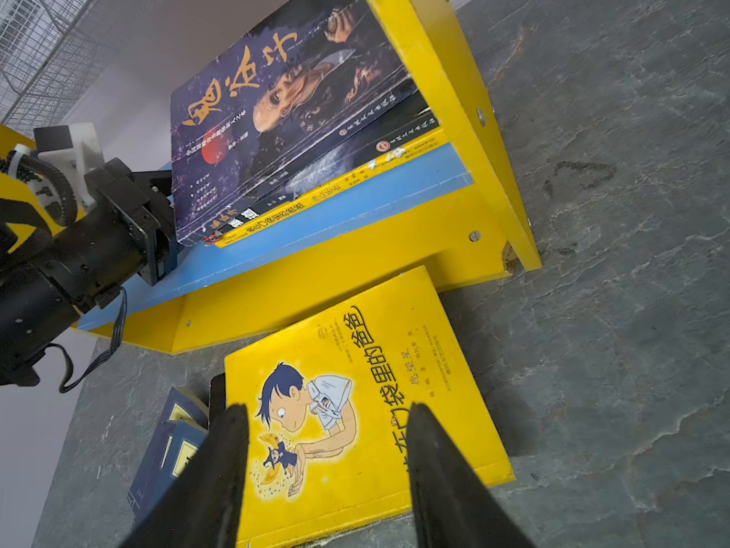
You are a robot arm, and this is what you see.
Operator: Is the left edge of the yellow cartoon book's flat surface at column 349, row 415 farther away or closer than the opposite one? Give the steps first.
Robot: Normal (right, down, forward): (-0.35, -0.36, -0.87)
Result: farther away
